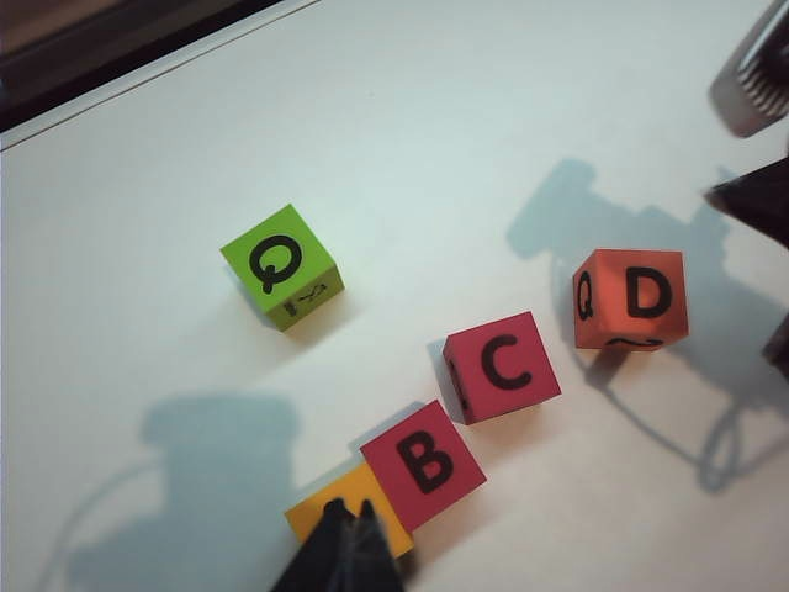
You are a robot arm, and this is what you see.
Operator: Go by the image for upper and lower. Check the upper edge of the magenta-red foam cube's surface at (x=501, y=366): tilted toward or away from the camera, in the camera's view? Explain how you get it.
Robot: Normal (right, down, forward): x=-0.05, y=-0.28, z=-0.96
Result: Away.
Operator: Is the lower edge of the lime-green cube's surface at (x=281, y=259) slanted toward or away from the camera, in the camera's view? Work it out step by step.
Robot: Normal (right, down, forward): x=-0.03, y=-0.27, z=-0.96
Result: Toward.
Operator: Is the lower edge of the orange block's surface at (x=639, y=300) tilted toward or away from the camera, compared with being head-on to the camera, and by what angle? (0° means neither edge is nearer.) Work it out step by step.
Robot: Normal (right, down, forward): x=-0.05, y=-0.27, z=-0.96
Result: 16° toward.
